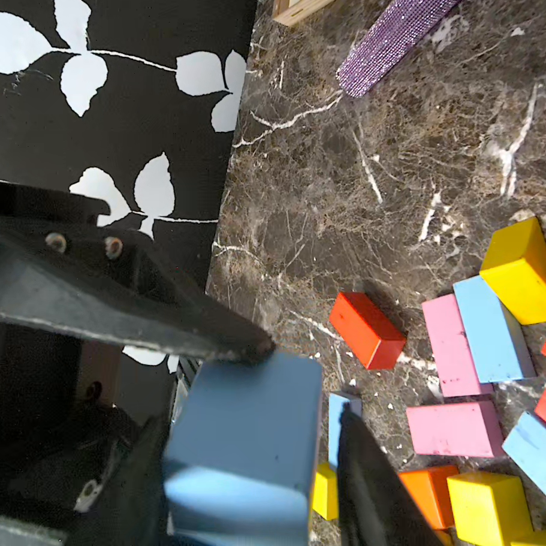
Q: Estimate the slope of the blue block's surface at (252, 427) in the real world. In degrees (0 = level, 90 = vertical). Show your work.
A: Normal (right, down, forward): [0.05, -0.82, -0.58]
Up: [-0.85, -0.05, -0.52]
Result: 73°
